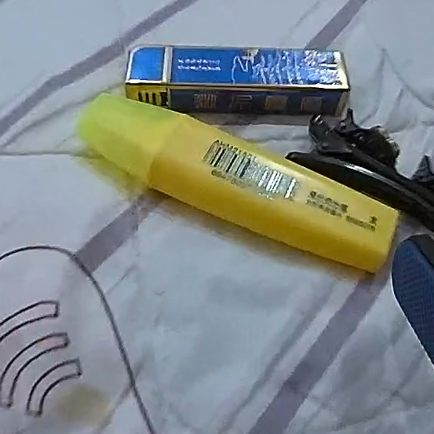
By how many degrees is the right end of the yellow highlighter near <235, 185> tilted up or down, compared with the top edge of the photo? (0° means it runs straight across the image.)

down by 24°

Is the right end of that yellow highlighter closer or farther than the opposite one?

closer

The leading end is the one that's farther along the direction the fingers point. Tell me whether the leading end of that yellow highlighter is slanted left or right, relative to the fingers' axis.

left

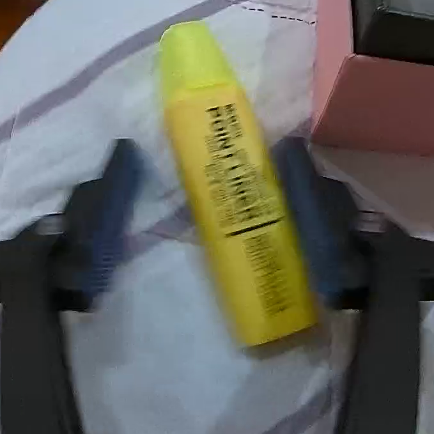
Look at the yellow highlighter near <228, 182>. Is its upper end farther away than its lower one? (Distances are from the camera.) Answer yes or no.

yes

